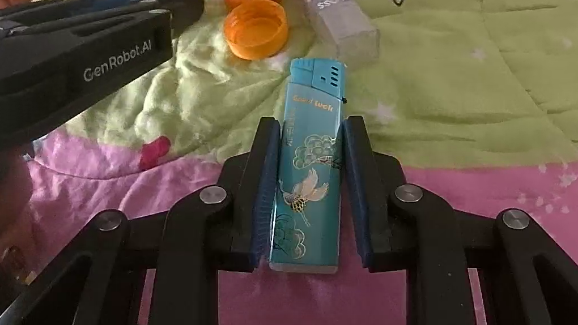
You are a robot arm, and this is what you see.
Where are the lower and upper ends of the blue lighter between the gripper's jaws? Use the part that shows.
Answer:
(303, 273) and (315, 57)
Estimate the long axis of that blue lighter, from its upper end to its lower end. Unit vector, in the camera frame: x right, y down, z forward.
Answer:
x=-0.08, y=0.97, z=-0.25
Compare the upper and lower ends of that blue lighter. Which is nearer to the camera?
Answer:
lower
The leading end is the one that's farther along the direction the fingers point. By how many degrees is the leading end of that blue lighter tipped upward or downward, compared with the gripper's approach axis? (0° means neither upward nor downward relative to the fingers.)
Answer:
40° up
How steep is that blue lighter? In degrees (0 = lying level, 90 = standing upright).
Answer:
7°
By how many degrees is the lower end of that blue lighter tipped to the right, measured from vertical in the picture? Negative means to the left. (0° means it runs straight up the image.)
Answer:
-3
